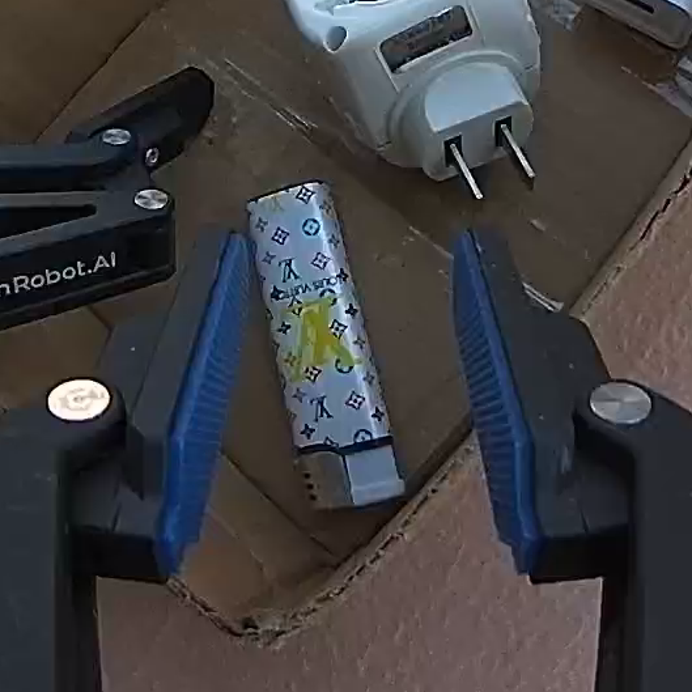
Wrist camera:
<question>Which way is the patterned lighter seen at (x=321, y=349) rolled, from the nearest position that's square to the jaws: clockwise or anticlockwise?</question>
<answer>anticlockwise</answer>
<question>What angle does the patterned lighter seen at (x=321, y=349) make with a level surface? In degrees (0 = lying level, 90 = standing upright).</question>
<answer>1°</answer>
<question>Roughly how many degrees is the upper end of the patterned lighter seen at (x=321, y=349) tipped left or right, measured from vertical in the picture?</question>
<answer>12° left</answer>
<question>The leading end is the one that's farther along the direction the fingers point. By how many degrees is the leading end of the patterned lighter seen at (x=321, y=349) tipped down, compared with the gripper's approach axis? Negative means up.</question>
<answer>-47</answer>
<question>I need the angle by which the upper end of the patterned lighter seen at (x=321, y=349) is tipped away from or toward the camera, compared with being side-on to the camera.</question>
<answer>7° away</answer>
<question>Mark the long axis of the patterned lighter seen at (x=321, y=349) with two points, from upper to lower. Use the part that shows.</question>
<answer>(x=289, y=185) and (x=356, y=511)</answer>
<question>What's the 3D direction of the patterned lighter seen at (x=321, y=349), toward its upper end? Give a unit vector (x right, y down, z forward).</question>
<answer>(-0.20, -0.97, 0.12)</answer>
